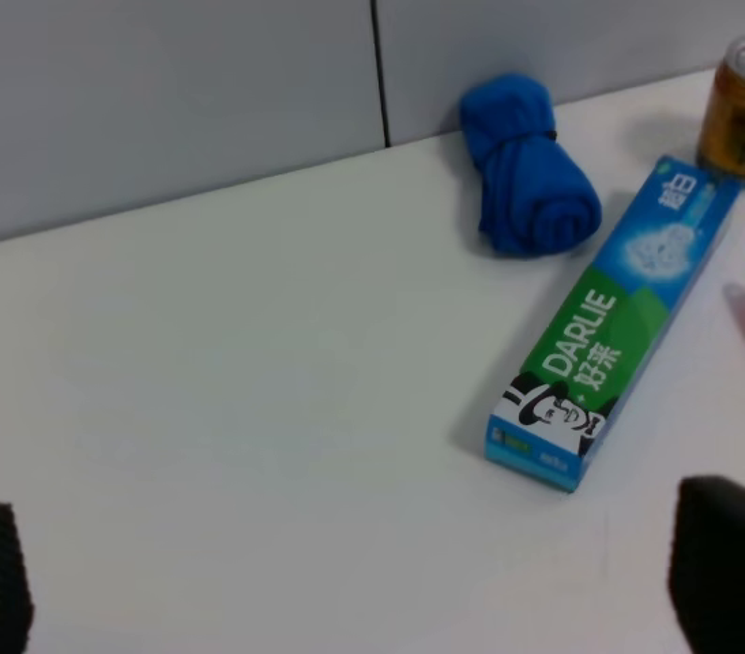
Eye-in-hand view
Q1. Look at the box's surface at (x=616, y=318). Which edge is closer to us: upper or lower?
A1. The lower edge.

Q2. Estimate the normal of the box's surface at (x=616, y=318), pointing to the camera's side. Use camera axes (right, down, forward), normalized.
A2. x=-0.07, y=-0.58, z=-0.81

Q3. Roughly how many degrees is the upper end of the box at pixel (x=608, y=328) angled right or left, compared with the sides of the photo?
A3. Right by 32°.

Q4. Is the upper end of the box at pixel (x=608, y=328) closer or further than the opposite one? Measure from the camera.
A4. Further.

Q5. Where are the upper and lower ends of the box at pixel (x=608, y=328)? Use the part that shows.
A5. (x=709, y=166) and (x=516, y=478)

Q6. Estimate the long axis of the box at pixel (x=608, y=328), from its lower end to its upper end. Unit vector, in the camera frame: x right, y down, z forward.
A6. x=0.55, y=-0.71, z=0.45

